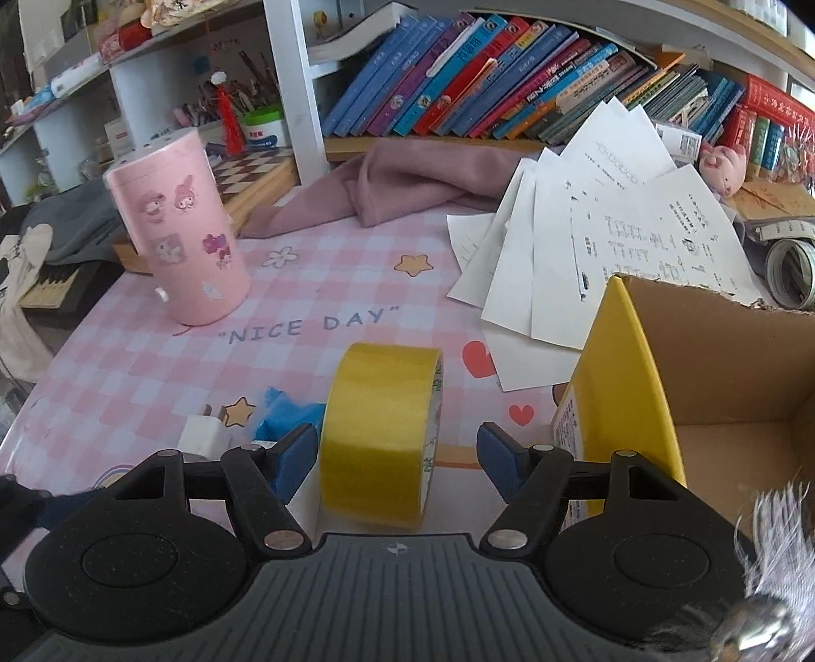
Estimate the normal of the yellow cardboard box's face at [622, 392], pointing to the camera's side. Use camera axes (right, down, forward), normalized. [-0.99, -0.06, 0.11]
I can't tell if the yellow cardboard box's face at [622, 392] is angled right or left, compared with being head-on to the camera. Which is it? Left
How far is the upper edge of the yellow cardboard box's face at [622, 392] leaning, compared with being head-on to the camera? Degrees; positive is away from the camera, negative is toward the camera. 5
